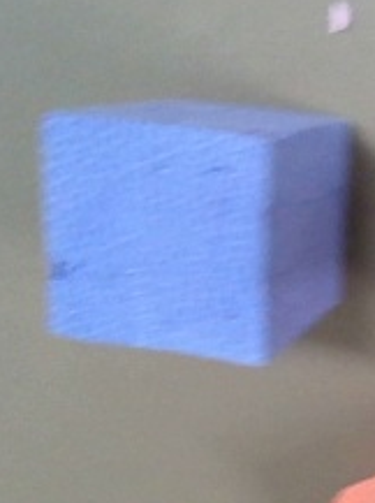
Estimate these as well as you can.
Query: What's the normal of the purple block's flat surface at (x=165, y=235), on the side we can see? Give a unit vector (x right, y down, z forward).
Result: (-0.45, 0.19, -0.87)
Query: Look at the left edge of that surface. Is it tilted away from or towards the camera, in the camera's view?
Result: Away.
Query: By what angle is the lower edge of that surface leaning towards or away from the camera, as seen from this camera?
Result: 11° away.
